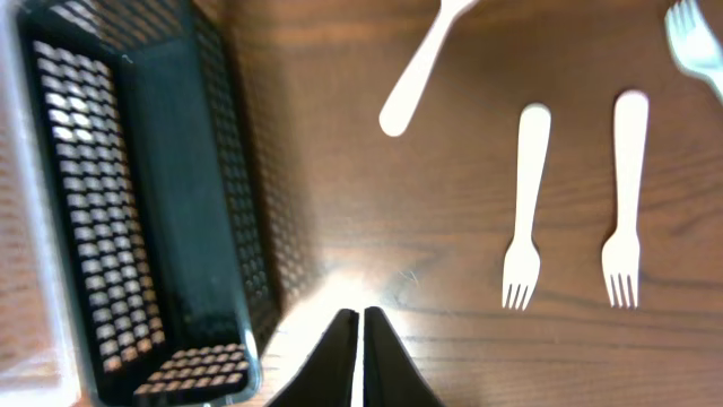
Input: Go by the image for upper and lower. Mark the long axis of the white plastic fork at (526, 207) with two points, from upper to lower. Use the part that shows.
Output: (535, 104) and (516, 309)
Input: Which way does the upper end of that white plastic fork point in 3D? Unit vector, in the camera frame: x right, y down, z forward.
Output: (0.06, -1.00, -0.07)
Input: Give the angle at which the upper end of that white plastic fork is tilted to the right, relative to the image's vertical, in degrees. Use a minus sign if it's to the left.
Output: 5
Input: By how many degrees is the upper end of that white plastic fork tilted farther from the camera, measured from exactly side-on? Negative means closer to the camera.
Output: -3
